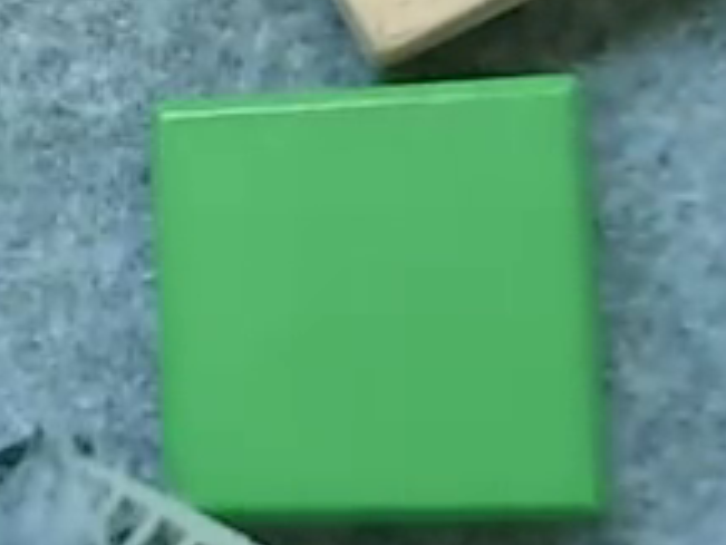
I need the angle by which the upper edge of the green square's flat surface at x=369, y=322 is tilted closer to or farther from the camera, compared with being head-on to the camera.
2° farther

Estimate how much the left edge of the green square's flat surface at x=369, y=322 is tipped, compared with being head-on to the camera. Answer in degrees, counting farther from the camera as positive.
2

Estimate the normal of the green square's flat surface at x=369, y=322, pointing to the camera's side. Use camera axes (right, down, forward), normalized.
[-0.03, -0.07, -1.00]

